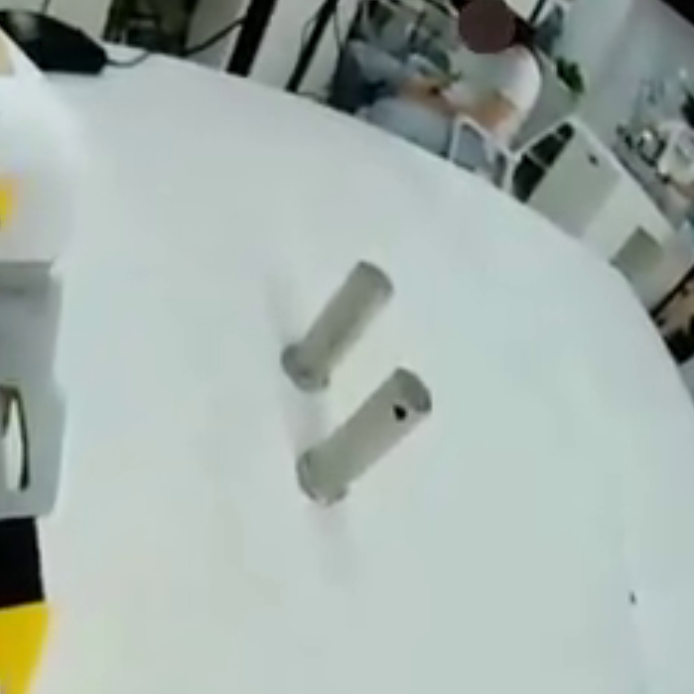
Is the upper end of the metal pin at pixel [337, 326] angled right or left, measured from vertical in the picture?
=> Right.
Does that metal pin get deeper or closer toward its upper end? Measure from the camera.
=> Closer.
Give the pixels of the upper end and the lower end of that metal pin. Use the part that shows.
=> [381, 271] and [292, 381]
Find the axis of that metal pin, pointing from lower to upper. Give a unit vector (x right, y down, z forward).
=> (0.59, -0.63, -0.50)
